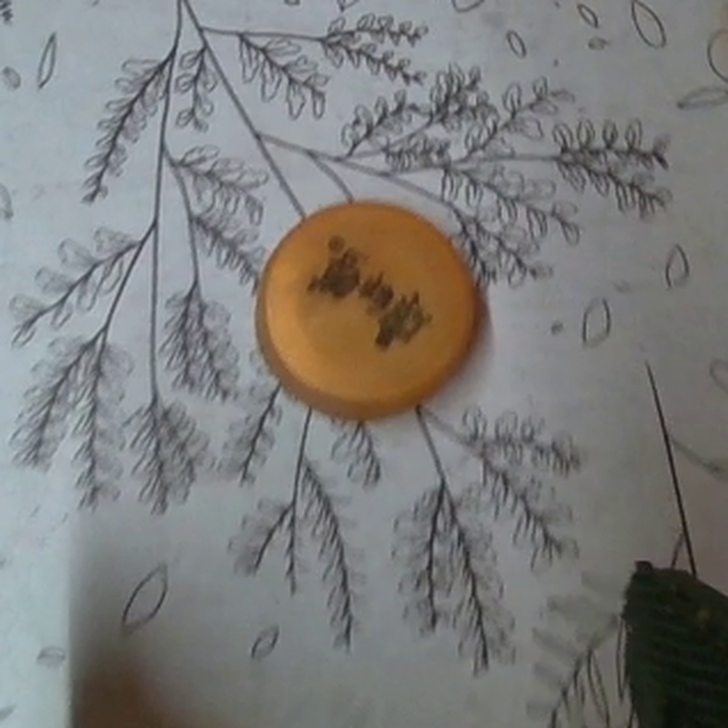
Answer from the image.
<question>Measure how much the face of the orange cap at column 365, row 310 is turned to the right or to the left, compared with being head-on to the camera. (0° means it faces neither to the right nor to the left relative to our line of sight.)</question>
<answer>2 deg right</answer>
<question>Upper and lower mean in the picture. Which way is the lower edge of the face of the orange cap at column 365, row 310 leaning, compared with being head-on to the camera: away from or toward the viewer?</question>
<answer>toward</answer>
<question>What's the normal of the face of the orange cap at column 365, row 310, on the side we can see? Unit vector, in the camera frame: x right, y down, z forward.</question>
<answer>(0.03, -0.14, -0.99)</answer>
